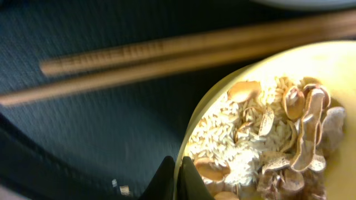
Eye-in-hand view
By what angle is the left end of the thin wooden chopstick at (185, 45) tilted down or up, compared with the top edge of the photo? 10 degrees down
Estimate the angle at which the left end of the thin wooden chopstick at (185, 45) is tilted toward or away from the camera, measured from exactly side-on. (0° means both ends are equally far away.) 2 degrees away
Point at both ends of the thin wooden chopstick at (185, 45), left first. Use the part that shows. (41, 70) and (355, 16)
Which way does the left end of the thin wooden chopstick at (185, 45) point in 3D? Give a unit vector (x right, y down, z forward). (-0.99, 0.13, 0.11)
